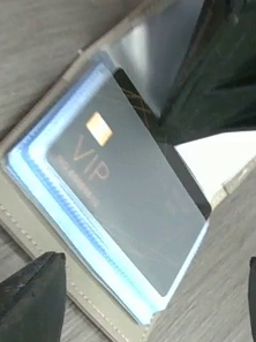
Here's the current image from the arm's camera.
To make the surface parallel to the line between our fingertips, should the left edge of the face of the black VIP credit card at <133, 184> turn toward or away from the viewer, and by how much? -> turn it 47° away from the viewer
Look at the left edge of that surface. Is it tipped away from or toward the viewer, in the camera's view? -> toward the viewer
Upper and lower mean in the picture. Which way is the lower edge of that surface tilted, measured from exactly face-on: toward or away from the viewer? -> toward the viewer
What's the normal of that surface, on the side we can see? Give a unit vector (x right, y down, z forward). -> [0.68, -0.16, -0.71]
